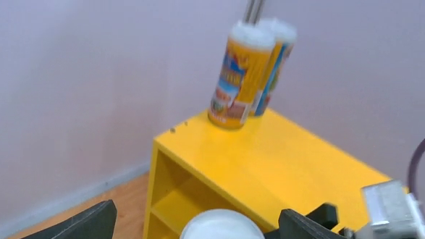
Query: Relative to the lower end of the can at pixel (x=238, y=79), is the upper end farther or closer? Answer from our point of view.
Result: closer
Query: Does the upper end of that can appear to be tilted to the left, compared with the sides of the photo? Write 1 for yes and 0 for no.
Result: 0
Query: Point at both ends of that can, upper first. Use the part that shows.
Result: (x=255, y=25) and (x=224, y=127)
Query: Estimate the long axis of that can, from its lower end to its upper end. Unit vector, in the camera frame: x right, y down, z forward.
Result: x=0.22, y=-0.81, z=-0.54
